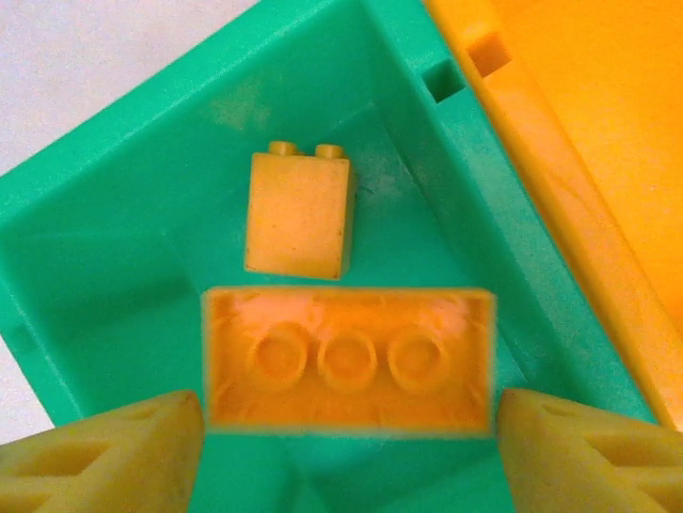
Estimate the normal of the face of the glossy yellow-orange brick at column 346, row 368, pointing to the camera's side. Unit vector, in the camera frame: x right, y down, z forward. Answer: x=0.00, y=0.04, z=-1.00
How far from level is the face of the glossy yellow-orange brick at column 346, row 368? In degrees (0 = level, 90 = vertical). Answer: 7°
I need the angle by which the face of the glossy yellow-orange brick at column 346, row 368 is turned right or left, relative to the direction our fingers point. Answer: 1° right
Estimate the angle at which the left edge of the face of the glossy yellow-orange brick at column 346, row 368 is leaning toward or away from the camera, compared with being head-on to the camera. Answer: 0°
